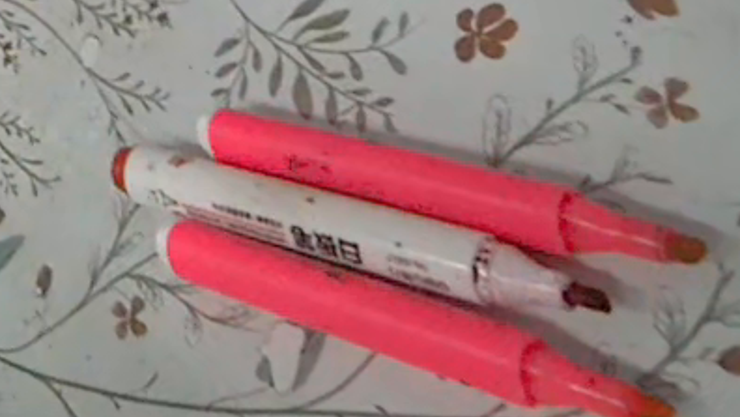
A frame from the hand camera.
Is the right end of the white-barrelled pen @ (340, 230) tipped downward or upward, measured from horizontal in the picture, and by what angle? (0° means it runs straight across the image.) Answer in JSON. {"direction": "down", "degrees": 16}
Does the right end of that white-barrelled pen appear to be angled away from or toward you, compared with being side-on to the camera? Toward
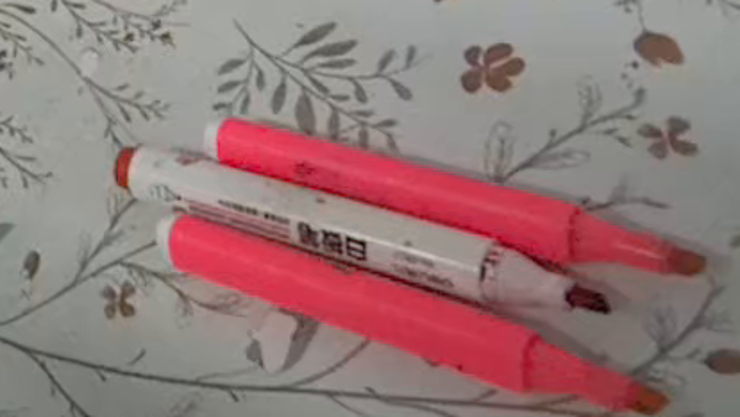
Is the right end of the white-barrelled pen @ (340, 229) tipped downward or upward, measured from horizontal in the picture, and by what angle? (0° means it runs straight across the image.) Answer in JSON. {"direction": "down", "degrees": 17}
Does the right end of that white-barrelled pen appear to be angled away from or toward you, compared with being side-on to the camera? Toward
